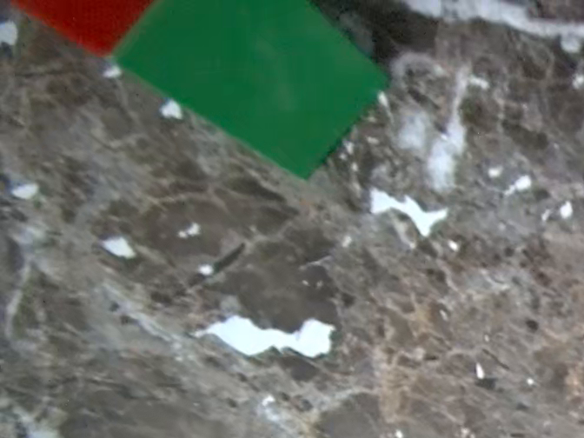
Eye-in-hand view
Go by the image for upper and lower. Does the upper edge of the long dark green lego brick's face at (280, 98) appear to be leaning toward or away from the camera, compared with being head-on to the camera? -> Toward
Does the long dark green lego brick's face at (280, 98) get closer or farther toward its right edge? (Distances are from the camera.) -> Farther
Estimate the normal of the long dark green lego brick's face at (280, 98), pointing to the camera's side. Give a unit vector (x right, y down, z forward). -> (0.45, 0.58, -0.68)
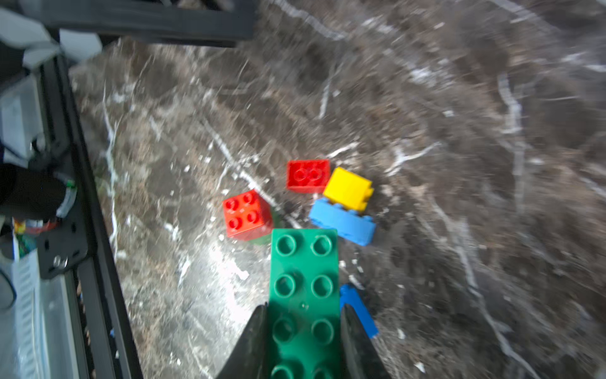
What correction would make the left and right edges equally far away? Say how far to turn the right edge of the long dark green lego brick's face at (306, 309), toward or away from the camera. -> Turn it 1° toward the camera
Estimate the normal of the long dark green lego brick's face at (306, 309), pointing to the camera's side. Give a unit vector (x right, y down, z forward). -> (0.00, -0.36, -0.93)
